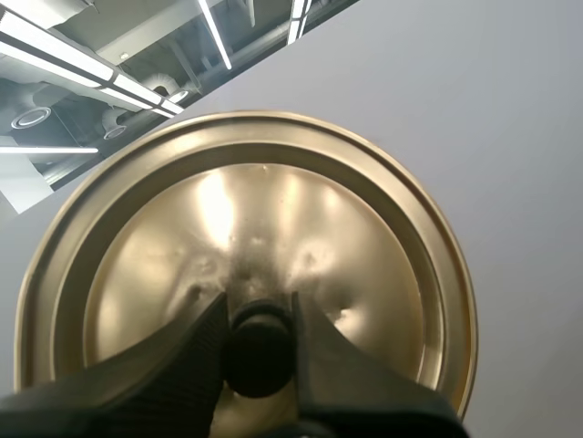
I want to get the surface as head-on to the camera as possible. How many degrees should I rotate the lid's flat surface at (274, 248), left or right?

0°.

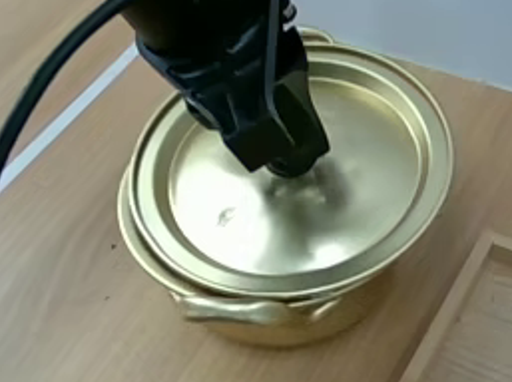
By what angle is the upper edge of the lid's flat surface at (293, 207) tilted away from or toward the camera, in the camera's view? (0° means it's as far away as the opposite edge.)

40° away from the camera.

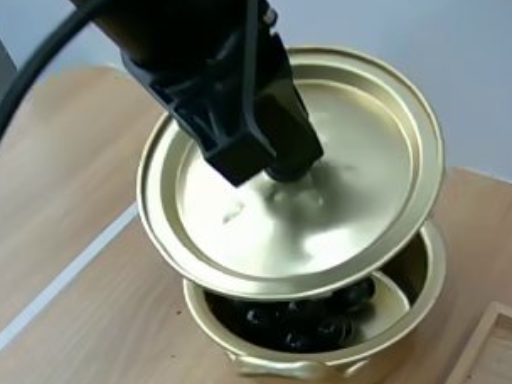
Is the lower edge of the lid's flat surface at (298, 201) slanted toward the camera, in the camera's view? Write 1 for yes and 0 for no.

1

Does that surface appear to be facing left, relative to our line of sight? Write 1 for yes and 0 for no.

1

